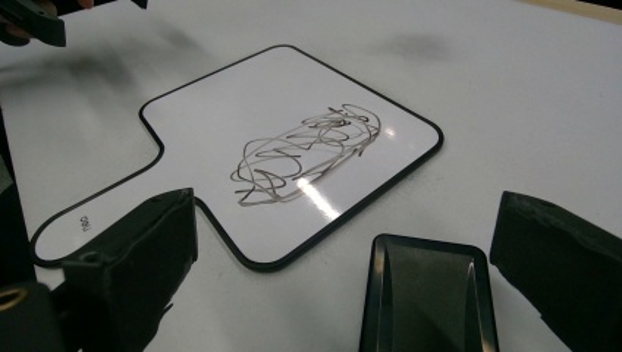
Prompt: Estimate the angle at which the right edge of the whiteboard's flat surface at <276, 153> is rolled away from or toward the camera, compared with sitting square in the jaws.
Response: 6° toward.

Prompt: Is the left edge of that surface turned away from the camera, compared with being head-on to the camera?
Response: Yep.

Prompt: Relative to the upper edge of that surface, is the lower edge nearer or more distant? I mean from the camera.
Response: Nearer.

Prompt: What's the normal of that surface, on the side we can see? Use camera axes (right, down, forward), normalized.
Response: [-0.09, -0.66, -0.75]

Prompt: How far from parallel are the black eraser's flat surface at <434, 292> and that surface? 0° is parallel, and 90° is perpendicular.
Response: 4°.

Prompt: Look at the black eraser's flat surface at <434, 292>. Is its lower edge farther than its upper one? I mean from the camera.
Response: Nope.

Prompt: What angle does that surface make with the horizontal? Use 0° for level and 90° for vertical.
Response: 4°.

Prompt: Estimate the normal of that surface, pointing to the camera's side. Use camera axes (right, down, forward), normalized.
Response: [-0.08, -0.61, -0.79]

